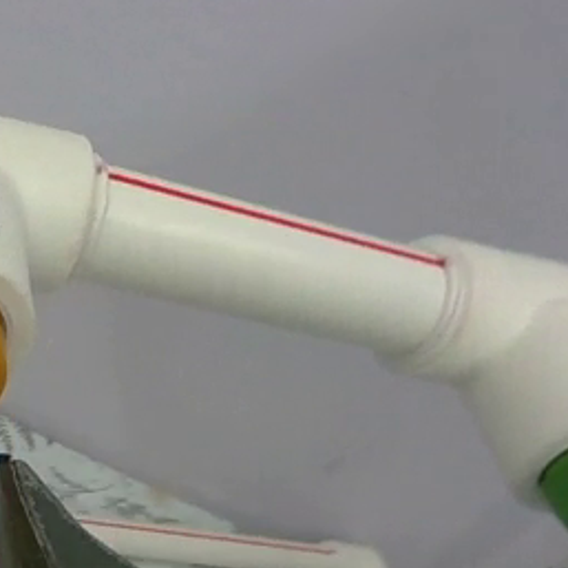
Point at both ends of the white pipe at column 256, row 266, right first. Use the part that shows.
column 439, row 317 and column 91, row 220

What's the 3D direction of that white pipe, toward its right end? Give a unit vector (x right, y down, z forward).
[0.82, 0.26, 0.51]

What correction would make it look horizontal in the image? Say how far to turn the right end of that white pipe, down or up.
Turn it up by 16 degrees.

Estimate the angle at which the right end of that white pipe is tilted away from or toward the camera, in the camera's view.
Away by 30 degrees.

